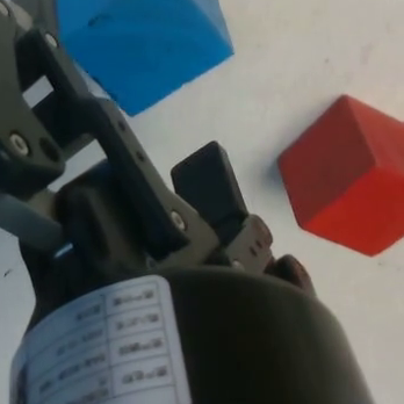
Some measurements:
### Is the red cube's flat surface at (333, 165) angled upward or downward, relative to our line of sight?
up

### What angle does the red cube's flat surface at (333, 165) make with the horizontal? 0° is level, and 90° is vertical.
88°

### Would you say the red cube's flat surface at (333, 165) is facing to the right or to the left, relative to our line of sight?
left

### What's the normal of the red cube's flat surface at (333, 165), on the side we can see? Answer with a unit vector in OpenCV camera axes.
x=-0.80, y=-0.31, z=-0.52

